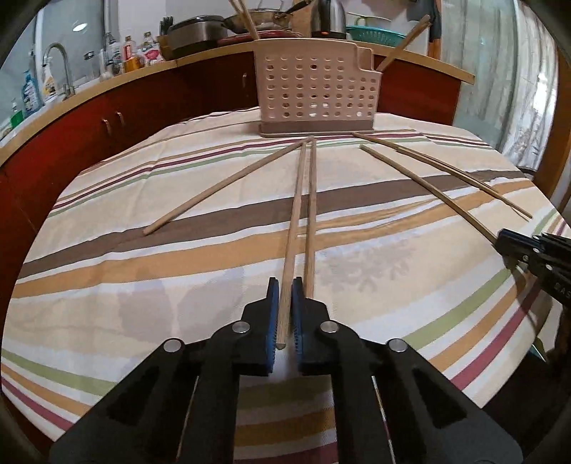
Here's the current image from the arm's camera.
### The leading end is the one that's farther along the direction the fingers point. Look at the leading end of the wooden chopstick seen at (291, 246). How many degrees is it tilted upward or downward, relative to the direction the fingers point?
30 degrees up.

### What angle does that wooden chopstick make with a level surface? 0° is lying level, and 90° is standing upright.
1 degree.

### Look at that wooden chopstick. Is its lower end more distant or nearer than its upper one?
Nearer.

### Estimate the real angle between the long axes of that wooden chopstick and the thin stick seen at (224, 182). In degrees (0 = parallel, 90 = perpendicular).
34 degrees.

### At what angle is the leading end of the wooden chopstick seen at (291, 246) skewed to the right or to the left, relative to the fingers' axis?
7 degrees right.

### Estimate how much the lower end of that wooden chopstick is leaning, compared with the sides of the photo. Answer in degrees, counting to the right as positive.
-7

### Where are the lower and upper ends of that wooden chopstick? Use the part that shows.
(278, 349) and (303, 142)

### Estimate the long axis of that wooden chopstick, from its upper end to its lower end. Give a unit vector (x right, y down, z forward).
x=-0.11, y=0.71, z=-0.69

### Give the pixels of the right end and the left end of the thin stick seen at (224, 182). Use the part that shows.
(310, 139) and (143, 234)

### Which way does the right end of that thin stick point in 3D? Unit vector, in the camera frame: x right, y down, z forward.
x=0.65, y=-0.55, z=0.53

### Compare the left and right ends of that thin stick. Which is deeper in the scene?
Right.

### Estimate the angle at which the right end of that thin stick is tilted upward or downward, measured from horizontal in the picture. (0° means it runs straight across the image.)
30 degrees up.

